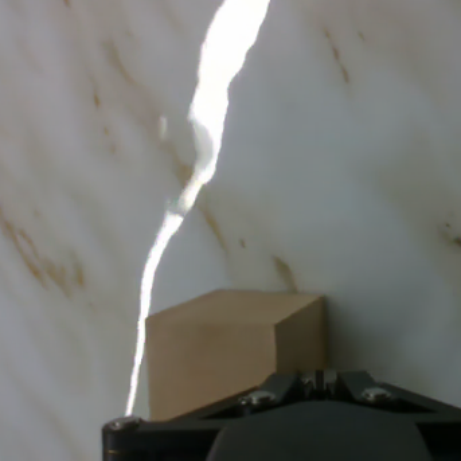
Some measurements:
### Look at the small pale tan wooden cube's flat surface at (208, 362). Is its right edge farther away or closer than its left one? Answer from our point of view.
closer

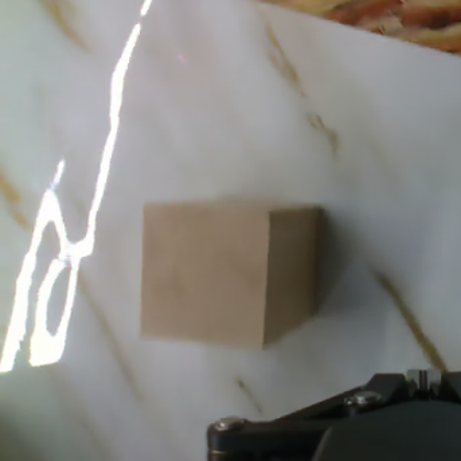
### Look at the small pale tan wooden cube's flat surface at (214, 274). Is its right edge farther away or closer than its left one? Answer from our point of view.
closer

